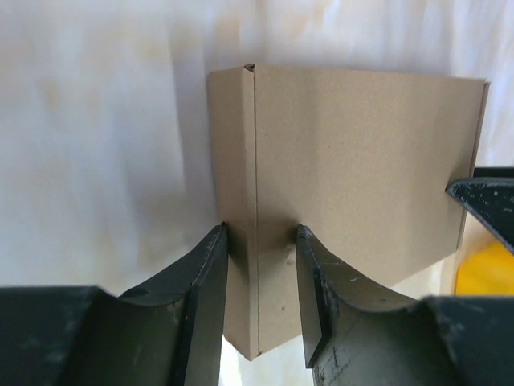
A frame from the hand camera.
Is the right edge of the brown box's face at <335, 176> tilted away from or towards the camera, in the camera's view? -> away from the camera
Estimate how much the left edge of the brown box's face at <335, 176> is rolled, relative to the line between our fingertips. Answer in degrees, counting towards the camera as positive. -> 35
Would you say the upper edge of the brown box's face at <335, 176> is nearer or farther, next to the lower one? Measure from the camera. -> nearer
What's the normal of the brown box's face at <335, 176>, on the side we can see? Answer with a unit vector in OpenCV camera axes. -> x=0.55, y=0.22, z=-0.81
